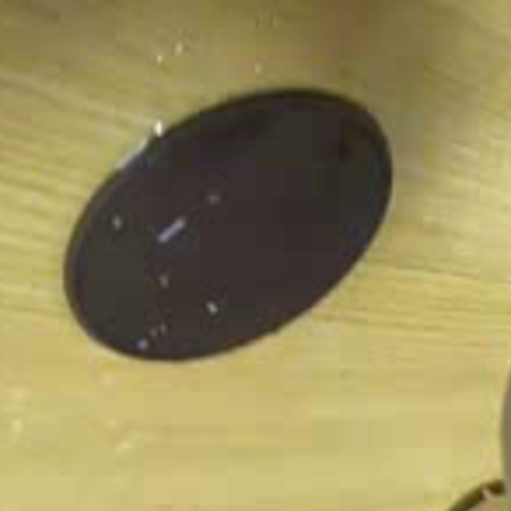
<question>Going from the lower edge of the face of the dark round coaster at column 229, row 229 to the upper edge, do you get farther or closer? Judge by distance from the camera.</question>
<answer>closer</answer>
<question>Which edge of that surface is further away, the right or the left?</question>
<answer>right</answer>
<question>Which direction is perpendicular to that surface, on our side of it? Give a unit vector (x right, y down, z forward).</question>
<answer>[0.48, 0.70, -0.53]</answer>
